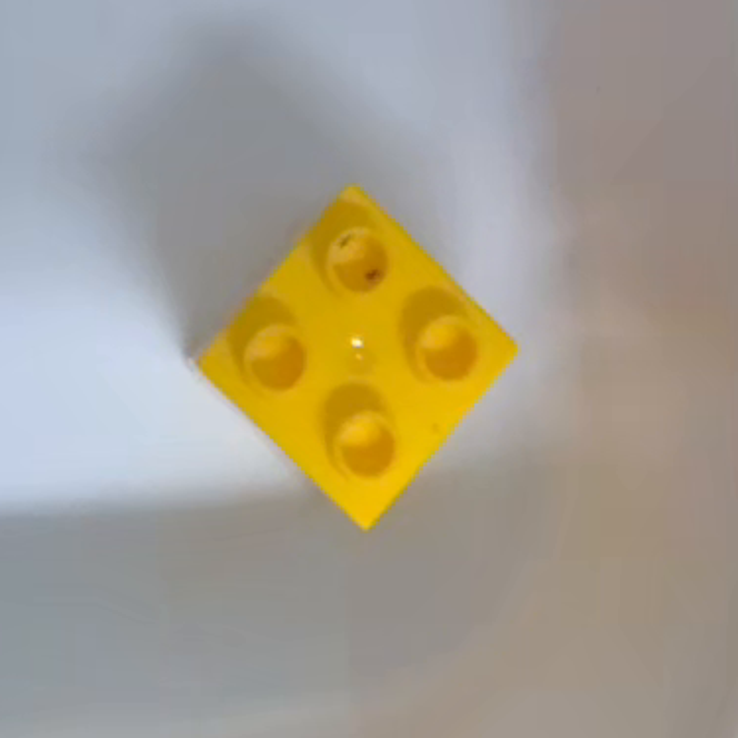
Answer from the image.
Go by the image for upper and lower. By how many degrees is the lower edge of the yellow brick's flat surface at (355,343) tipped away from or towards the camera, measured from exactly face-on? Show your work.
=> Normal (right, down, forward): [0.03, -0.04, -1.00]
Result: 3 deg towards.
